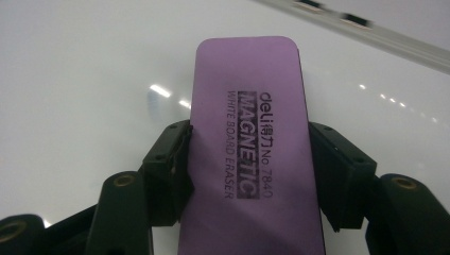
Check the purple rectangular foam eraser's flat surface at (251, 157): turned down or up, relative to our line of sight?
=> Up
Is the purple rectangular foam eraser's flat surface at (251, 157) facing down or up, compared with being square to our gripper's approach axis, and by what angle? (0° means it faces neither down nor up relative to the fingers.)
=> Up by 37 deg
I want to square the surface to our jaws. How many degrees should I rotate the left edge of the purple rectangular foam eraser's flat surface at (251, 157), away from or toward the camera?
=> Turn it toward the camera by 6 deg
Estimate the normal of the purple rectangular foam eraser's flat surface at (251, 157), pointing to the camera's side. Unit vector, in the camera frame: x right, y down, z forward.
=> x=-0.09, y=-0.32, z=-0.94
